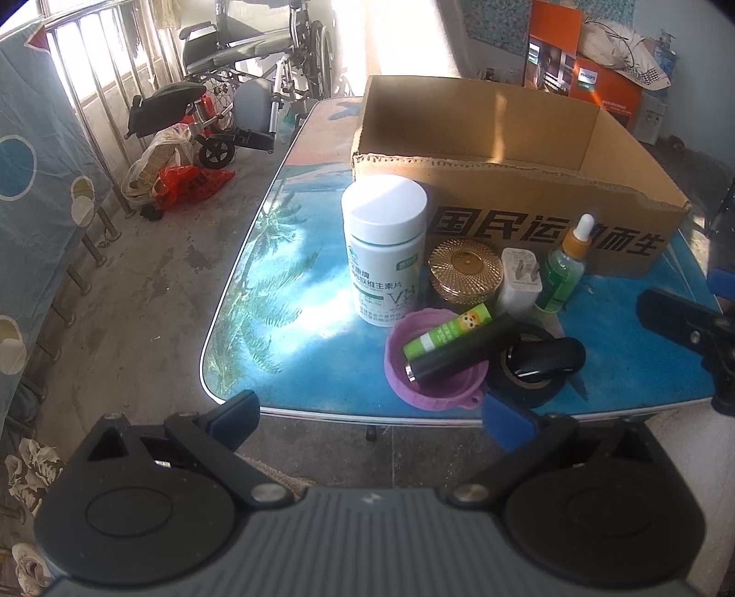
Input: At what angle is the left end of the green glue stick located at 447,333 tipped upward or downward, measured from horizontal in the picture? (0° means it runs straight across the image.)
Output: Down by 27 deg
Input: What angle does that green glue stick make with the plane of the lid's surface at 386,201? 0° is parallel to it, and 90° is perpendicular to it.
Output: 25 deg
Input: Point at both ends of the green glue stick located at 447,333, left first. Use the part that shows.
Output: 404,354 and 488,311
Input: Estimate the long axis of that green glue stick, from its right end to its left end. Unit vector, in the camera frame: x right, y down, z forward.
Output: [-0.85, 0.47, 0.25]
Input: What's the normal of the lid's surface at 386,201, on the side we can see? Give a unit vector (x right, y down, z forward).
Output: [-0.05, -0.56, -0.83]
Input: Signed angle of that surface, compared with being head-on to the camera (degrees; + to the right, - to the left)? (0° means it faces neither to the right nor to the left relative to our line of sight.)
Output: -1
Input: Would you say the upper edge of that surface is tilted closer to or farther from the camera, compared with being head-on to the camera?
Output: Farther
